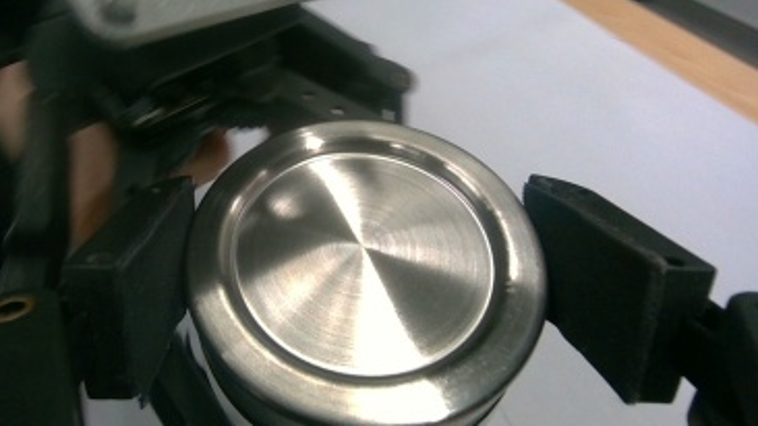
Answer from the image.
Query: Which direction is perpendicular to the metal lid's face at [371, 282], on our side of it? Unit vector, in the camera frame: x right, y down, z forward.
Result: (0.15, -0.50, -0.85)
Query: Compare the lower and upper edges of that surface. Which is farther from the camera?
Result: The upper edge.
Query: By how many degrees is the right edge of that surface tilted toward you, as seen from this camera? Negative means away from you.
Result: -9
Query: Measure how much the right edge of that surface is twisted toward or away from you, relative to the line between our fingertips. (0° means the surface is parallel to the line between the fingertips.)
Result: Away from me by 2°.
